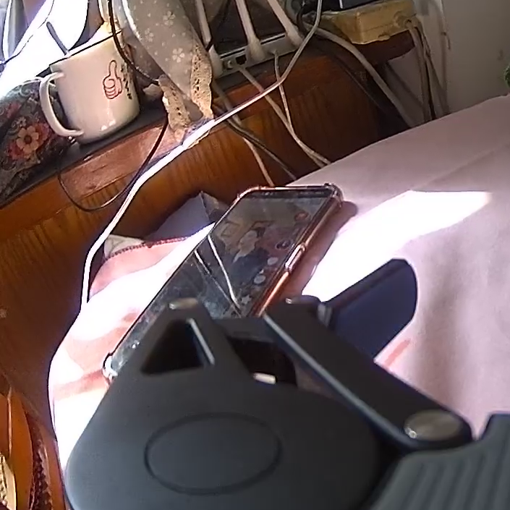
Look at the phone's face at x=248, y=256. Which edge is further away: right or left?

Left

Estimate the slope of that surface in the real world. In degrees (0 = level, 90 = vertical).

4°

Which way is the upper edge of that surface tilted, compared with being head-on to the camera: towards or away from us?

Away

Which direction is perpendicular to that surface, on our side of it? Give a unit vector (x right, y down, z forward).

(-0.37, -0.76, -0.53)

